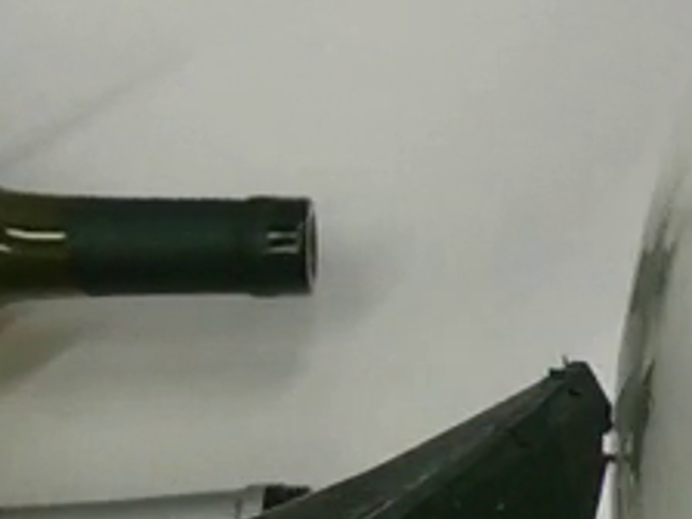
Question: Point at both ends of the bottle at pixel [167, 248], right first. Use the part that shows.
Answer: [314, 246] and [0, 251]

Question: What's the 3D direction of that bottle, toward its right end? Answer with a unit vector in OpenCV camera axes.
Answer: [1.00, -0.02, -0.09]

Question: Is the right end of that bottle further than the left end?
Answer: Nope

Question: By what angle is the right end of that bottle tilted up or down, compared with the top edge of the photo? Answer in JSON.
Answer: {"direction": "up", "degrees": 1}

